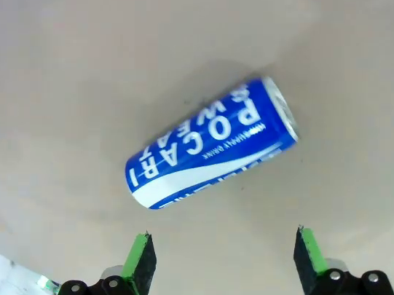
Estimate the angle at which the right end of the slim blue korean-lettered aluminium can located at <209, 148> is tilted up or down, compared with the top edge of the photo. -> Up by 30°.
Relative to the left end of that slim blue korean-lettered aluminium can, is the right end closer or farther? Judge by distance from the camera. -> Closer.
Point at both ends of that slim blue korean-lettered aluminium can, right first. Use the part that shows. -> <286, 103> and <131, 193>
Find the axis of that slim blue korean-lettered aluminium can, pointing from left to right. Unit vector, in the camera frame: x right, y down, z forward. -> x=0.77, y=-0.46, z=-0.43
